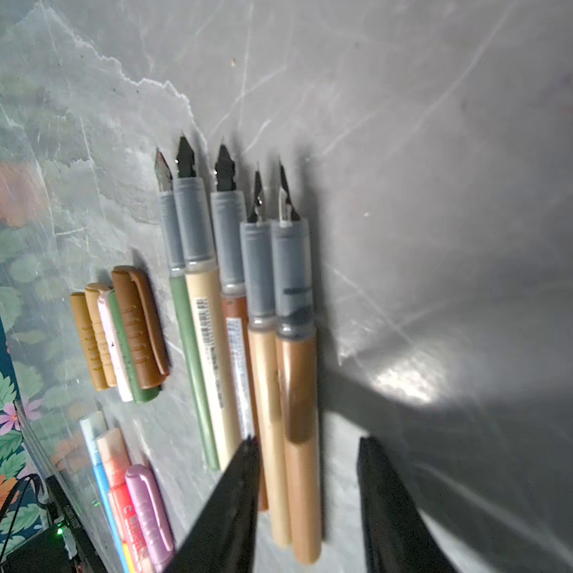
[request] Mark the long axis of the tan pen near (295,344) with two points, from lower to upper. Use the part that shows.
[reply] (310,564) and (284,168)
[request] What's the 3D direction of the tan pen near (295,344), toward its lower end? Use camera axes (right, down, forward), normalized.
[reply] x=0.07, y=0.97, z=0.22
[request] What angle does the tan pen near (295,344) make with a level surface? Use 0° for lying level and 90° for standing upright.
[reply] 3 degrees
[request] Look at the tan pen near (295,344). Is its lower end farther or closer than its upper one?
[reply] farther
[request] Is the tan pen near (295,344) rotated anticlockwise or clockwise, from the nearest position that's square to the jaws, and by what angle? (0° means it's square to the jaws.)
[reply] 4 degrees anticlockwise
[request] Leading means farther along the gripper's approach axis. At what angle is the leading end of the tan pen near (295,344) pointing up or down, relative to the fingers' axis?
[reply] 73 degrees up
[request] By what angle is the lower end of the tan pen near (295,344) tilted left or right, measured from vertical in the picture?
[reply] 4 degrees right
